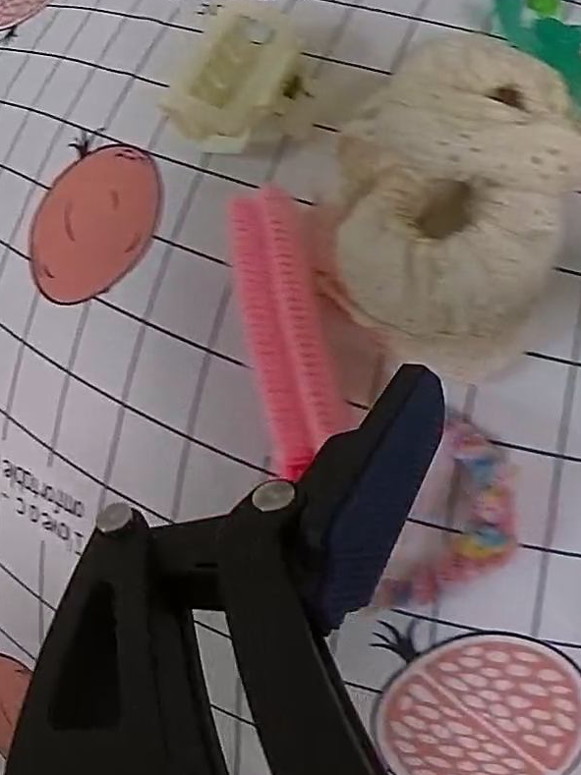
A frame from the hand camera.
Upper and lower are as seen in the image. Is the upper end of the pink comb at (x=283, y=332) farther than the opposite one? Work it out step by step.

Ends: upper (x=258, y=188); lower (x=323, y=473)
Axis, lower to upper (right, down, forward): [-0.23, -0.95, 0.21]
Result: yes

